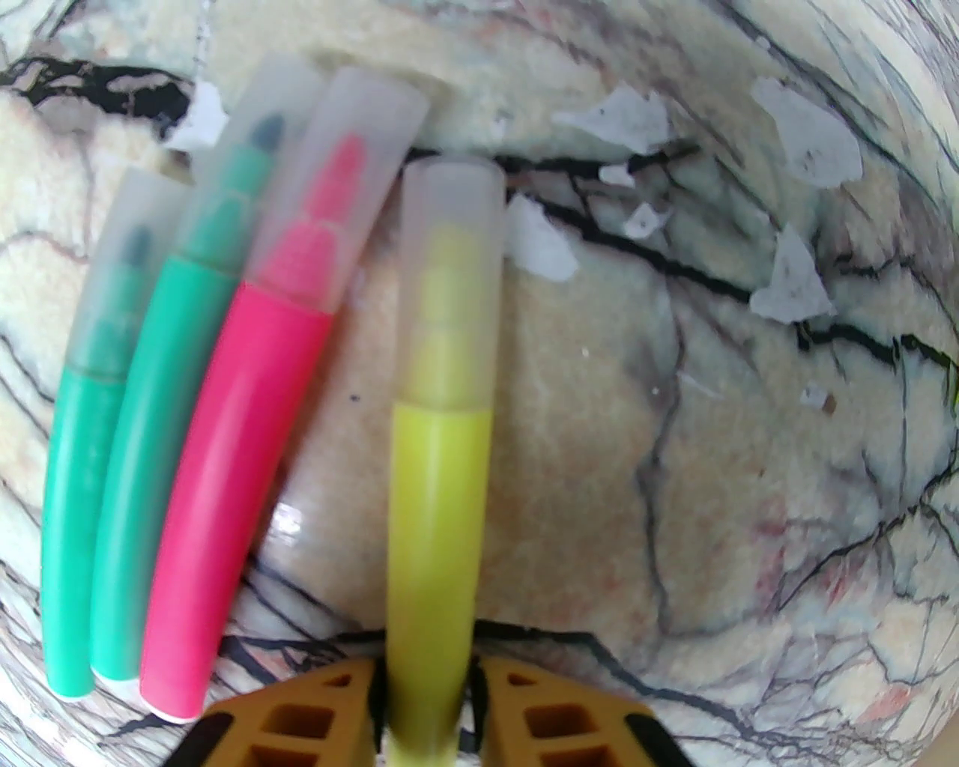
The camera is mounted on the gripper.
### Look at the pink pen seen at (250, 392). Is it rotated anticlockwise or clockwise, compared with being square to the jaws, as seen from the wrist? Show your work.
Ends: upper (389, 76); lower (171, 720)
Axis, lower to upper (right, down, forward): [0.39, -0.92, -0.05]
Fingers: [-0.08, -0.45, 0.89]
Result: Clockwise

